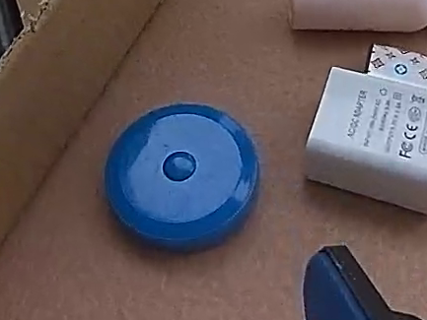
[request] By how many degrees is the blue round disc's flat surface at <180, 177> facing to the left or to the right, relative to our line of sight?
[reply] left by 8°
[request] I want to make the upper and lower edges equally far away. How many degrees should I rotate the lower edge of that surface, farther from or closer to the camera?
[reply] turn it farther from the camera by 25°
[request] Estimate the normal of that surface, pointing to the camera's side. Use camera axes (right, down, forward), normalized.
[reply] [-0.08, -0.45, -0.89]
